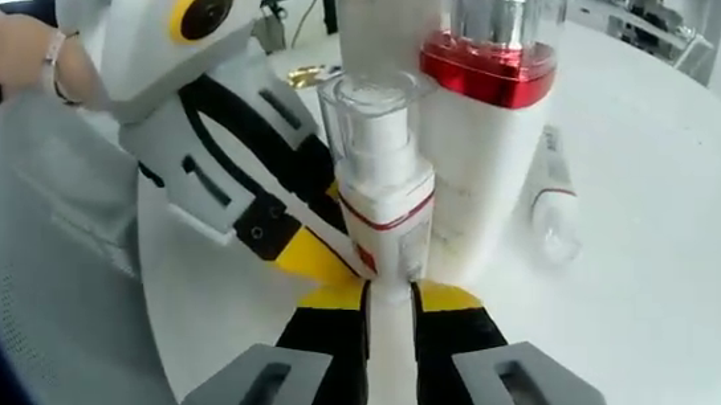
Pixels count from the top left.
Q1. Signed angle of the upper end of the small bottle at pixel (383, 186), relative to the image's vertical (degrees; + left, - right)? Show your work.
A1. Ends: upper (365, 71); lower (403, 300)
Result: 9

